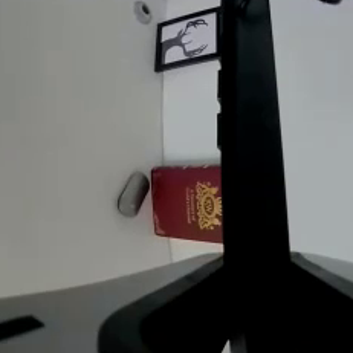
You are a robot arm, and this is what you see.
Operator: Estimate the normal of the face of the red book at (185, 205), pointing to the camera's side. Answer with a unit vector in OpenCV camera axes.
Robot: [-0.63, 0.05, -0.78]
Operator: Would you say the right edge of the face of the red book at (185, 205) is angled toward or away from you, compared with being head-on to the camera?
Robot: toward me
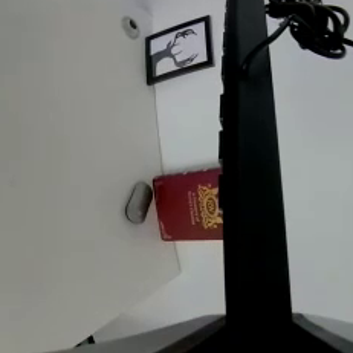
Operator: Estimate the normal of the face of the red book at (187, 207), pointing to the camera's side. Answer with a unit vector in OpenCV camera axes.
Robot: [-0.59, 0.03, -0.80]
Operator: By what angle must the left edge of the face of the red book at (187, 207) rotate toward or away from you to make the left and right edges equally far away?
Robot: turn it 34 degrees toward me
